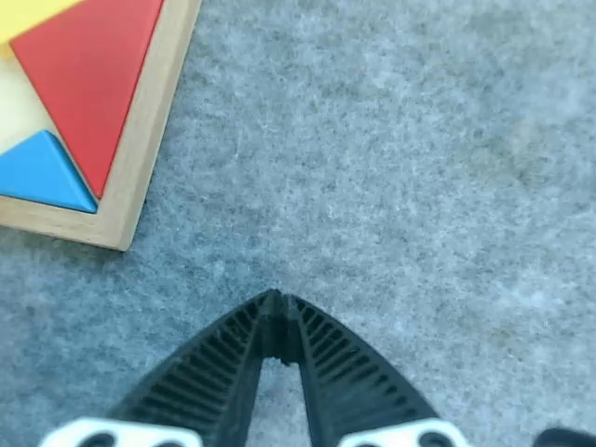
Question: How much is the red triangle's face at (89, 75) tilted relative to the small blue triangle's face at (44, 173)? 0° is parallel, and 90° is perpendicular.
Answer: 1 deg

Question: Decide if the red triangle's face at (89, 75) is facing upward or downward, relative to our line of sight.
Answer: up

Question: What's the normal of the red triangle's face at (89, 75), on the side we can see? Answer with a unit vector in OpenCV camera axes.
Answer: [-0.01, -0.19, -0.98]

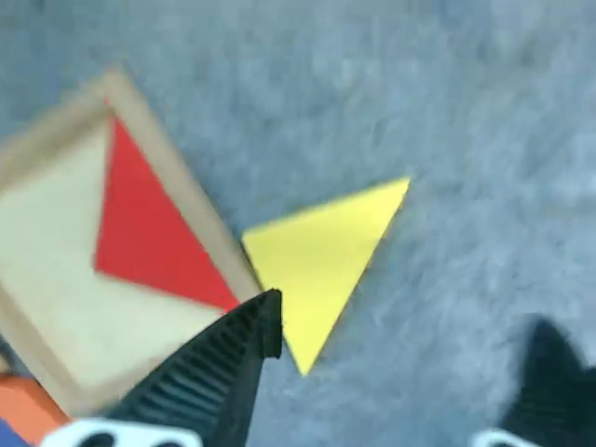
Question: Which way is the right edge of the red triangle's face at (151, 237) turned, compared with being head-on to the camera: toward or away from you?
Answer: toward

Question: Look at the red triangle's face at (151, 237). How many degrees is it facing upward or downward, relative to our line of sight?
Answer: 18 deg down

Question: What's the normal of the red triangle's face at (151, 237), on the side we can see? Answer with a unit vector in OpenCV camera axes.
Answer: [-0.16, 0.25, -0.95]

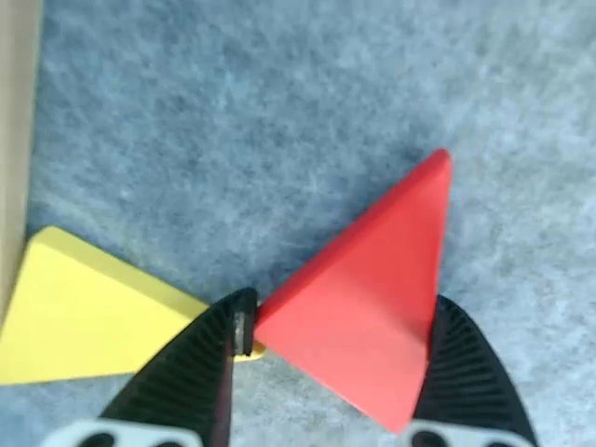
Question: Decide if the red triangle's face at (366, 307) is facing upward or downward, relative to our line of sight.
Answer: down

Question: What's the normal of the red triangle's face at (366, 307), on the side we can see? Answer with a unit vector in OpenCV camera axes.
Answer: [-0.07, 0.47, -0.88]

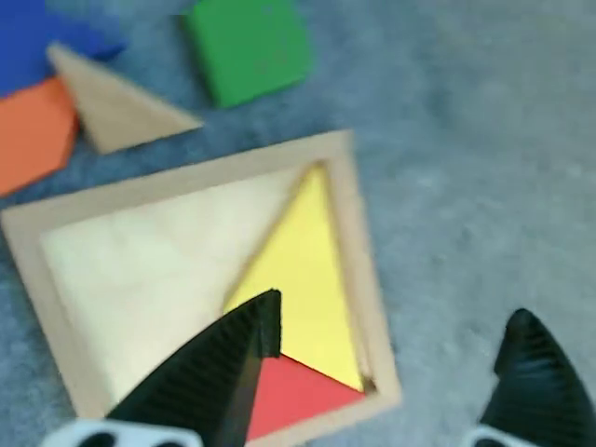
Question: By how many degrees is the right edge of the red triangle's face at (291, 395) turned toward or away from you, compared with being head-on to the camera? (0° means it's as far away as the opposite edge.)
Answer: 14 deg away

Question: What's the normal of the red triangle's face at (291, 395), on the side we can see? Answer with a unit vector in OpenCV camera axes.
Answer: [0.22, 0.17, -0.96]

